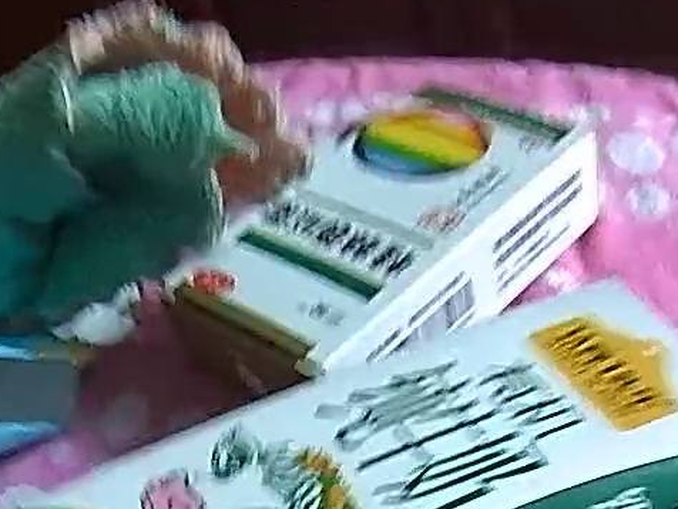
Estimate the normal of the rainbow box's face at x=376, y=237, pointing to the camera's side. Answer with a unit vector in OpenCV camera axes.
[-0.19, -0.75, -0.64]
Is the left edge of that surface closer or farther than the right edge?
farther
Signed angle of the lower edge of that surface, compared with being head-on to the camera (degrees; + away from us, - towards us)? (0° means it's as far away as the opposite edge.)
-51
